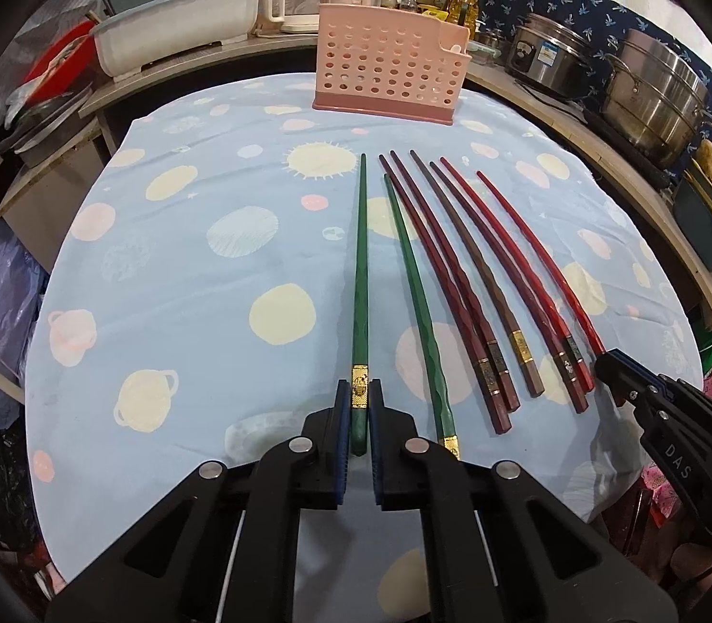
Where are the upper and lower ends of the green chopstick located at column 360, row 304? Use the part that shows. column 363, row 154 and column 358, row 455
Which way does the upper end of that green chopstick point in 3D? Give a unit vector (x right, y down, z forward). (0.02, -0.84, 0.55)
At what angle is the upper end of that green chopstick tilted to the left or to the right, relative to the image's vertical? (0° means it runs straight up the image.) 1 deg to the right
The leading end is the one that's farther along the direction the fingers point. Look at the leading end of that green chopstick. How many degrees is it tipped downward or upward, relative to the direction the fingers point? 41 deg upward
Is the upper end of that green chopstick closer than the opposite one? nope
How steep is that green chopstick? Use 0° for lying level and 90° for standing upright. 2 deg
